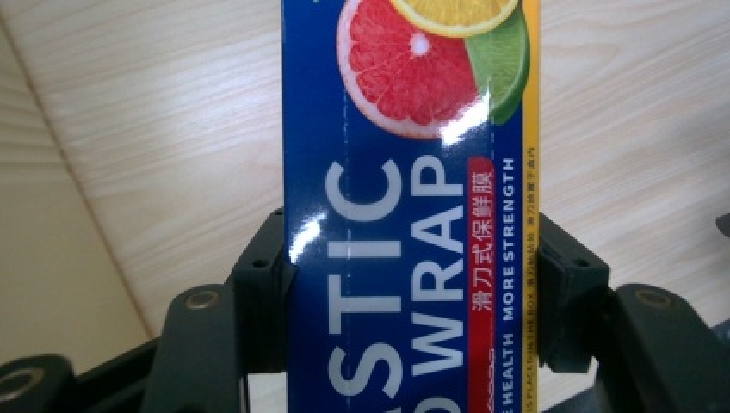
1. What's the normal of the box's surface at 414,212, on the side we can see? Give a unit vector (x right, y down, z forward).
(0.03, 0.03, -1.00)
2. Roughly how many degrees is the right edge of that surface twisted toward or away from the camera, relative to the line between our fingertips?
Away by 2 deg
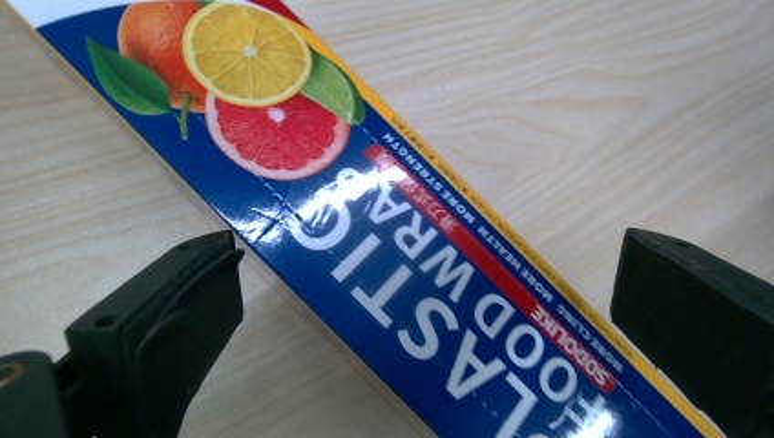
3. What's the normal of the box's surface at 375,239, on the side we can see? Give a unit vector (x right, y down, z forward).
(0.23, -0.29, -0.93)
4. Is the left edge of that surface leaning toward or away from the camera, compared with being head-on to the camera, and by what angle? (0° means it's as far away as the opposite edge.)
Toward by 12 deg
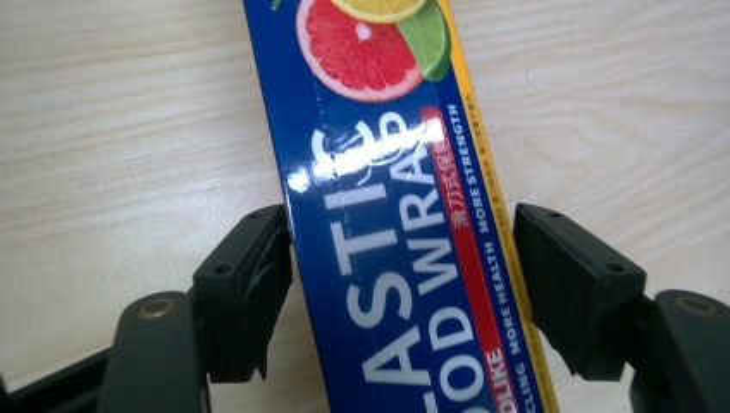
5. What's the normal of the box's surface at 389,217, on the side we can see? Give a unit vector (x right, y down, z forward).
(0.12, -0.11, -0.99)
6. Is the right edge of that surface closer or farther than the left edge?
Farther
